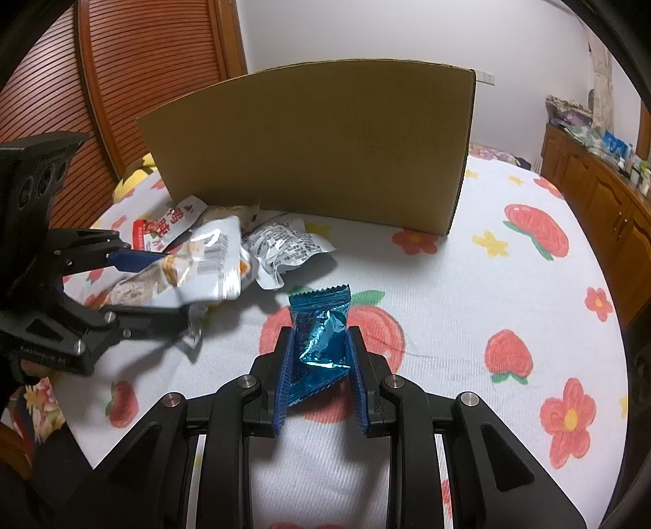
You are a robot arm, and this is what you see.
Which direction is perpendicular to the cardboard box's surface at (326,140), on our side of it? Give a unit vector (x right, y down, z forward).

[-0.34, 0.74, -0.58]

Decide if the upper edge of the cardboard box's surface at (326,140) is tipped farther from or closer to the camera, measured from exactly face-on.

closer

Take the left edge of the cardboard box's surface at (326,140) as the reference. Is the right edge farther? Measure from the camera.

no

